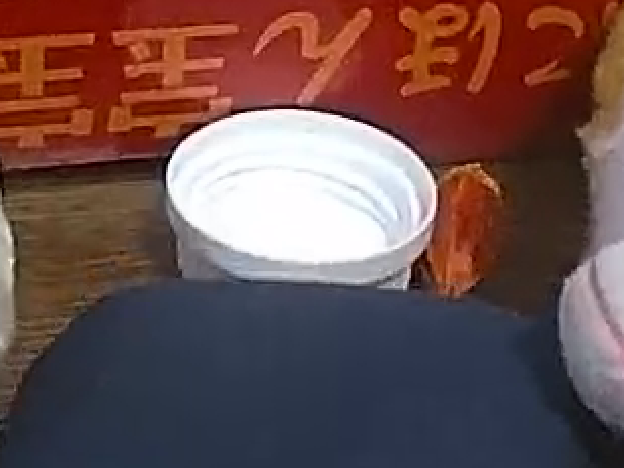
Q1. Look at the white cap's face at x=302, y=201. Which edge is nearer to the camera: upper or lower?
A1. The lower edge.

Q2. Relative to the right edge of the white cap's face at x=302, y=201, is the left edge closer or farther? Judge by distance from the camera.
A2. Closer.

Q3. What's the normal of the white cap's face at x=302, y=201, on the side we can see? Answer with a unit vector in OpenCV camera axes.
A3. x=0.15, y=-0.77, z=-0.63

